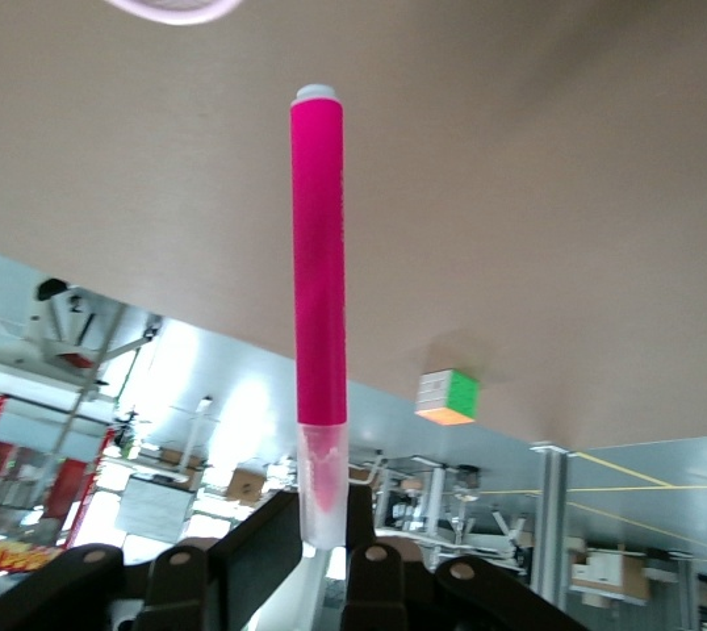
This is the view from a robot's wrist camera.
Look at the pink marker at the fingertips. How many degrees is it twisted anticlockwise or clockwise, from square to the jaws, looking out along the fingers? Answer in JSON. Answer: {"direction": "none", "degrees": 0}
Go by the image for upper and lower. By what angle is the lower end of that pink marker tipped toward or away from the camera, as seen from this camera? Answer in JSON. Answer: {"direction": "away", "degrees": 3}
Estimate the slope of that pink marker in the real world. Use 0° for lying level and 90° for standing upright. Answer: 59 degrees.
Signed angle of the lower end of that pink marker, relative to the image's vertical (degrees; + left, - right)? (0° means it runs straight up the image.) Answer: -1
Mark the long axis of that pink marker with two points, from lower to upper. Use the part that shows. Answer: x=325, y=549 and x=314, y=86
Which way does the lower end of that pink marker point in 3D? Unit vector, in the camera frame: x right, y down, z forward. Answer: (0.02, 1.00, 0.05)
